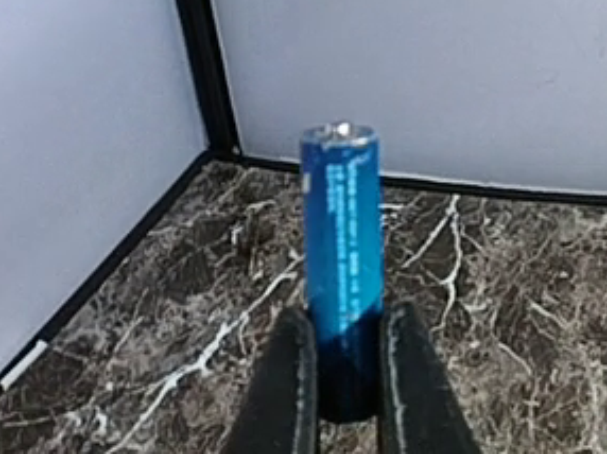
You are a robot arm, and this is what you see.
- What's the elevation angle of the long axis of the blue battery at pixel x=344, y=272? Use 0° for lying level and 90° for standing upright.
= 61 degrees.
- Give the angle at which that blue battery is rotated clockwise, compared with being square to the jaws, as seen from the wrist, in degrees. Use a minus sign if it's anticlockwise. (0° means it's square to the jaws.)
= 1
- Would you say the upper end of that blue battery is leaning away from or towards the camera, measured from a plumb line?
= Away from the camera.
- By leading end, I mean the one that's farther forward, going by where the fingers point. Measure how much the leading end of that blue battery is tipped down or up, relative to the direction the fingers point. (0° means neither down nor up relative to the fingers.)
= Up by 57 degrees.
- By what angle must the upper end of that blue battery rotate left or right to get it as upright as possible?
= Turn it left by 10 degrees.
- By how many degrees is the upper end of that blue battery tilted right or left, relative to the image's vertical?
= 0 degrees.
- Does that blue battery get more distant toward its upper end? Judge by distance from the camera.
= Nope.
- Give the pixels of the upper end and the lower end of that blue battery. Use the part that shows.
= x=343, y=123 and x=345, y=421
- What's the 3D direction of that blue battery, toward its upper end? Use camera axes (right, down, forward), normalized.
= (-0.01, -0.98, -0.22)
